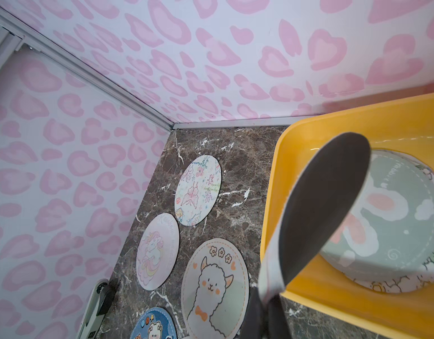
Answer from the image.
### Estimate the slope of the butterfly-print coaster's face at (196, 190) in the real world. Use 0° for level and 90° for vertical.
1 degree

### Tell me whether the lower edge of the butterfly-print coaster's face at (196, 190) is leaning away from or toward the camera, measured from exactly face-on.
toward

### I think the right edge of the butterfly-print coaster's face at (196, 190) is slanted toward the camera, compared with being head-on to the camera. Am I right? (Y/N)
Y

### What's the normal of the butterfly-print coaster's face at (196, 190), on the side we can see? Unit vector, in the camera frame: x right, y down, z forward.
(-0.67, -0.36, -0.65)

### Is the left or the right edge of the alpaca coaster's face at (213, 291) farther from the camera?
left

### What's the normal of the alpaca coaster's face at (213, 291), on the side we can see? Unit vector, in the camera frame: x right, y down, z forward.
(-0.67, -0.35, -0.65)

